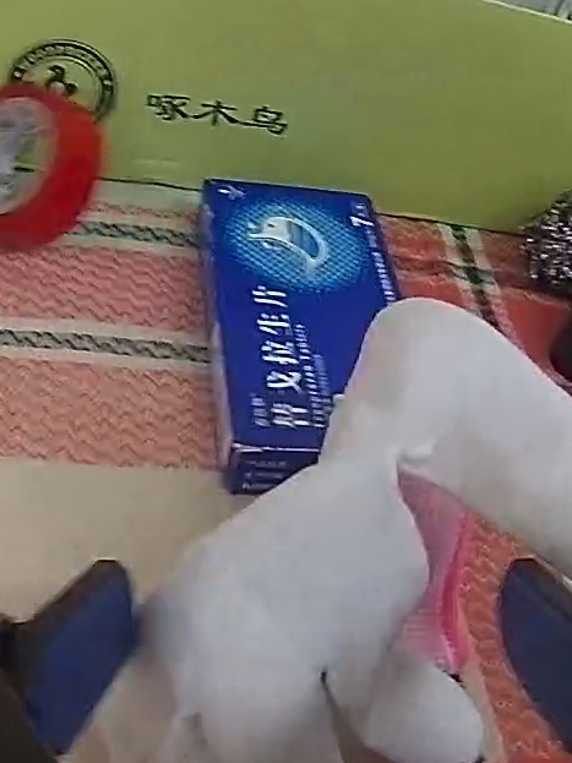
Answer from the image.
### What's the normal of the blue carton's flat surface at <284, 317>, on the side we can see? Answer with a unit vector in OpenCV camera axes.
x=0.22, y=-0.67, z=-0.71

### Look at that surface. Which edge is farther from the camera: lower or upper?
The upper edge

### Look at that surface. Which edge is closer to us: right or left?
The left edge

